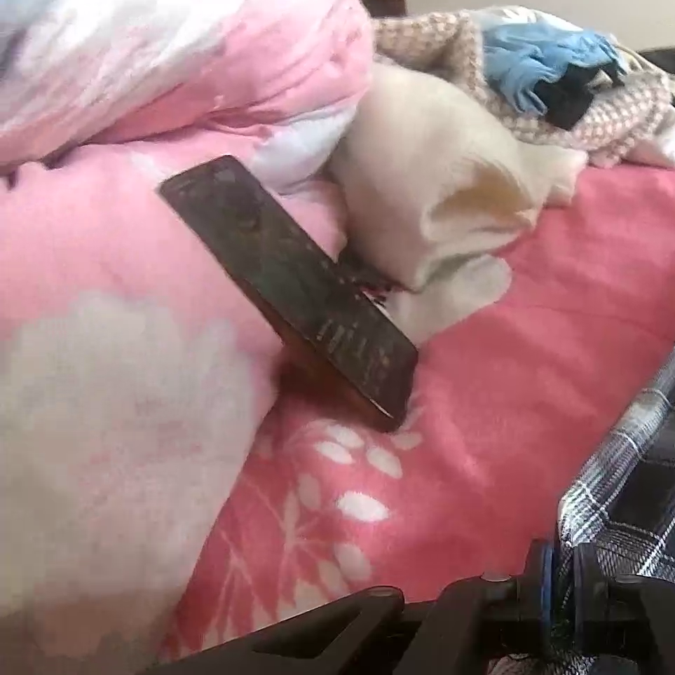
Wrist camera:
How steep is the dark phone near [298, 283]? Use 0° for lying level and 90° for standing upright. 57°
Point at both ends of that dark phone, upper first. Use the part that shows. [190, 156] and [415, 409]
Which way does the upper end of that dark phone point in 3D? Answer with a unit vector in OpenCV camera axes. (-0.69, -0.72, -0.10)
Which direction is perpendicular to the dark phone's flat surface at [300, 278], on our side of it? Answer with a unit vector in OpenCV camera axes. (0.65, -0.56, -0.51)
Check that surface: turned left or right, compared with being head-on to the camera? right
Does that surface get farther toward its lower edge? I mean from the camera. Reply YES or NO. NO
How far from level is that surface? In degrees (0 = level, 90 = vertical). 60°
